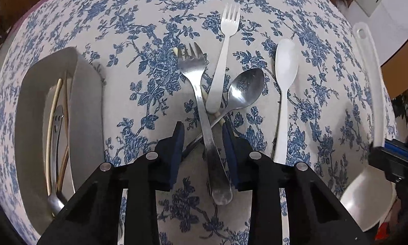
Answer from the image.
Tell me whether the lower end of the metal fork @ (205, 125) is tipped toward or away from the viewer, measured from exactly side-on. toward the viewer
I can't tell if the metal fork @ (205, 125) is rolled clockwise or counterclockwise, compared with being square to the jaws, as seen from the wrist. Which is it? counterclockwise
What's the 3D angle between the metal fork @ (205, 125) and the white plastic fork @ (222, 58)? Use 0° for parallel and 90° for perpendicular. 25 degrees
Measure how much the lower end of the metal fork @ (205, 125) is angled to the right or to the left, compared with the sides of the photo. to the right by 13 degrees
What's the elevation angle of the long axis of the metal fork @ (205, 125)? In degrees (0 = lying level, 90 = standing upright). 1 degree
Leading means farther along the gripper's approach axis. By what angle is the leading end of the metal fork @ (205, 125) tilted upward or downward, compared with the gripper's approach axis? upward by 51 degrees
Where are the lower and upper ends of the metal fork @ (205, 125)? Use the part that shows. (224, 204) and (187, 44)
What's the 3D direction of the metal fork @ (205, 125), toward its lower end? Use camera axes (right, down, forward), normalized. x=0.21, y=0.96, z=-0.18
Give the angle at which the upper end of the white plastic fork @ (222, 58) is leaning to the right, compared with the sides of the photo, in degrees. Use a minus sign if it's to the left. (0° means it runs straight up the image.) 11
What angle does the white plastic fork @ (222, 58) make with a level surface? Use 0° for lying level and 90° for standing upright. 2 degrees
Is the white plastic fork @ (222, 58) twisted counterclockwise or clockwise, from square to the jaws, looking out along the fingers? clockwise
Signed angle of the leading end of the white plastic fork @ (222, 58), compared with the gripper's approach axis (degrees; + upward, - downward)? 47
